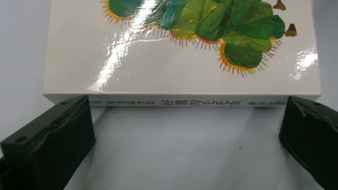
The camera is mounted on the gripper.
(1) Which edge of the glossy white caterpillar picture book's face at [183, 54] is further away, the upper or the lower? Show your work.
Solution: Normal (right, down, forward): (-0.02, -0.24, -0.97)
Result: the upper edge
